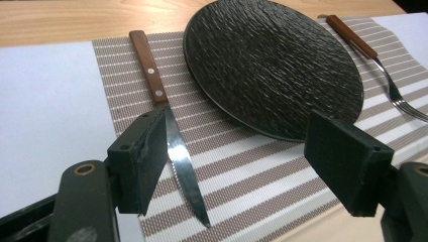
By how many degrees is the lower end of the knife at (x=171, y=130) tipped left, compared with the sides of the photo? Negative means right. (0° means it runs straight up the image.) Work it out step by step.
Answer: Ends: lower (x=204, y=229); upper (x=137, y=30)
Result: -19
